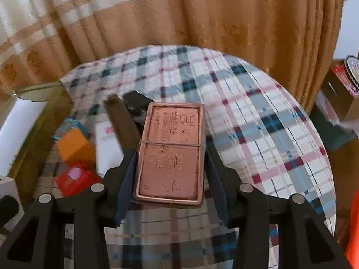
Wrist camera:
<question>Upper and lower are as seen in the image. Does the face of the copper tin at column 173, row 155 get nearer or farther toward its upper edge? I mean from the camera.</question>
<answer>farther</answer>
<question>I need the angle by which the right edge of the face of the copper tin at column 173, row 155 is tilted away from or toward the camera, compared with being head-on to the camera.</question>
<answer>5° toward the camera</answer>
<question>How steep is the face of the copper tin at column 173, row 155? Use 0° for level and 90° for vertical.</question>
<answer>13°</answer>
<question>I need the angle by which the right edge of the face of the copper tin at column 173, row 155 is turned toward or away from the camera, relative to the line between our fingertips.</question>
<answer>6° toward the camera</answer>
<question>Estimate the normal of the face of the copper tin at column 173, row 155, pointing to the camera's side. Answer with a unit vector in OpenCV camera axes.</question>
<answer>[-0.06, -0.46, -0.89]</answer>
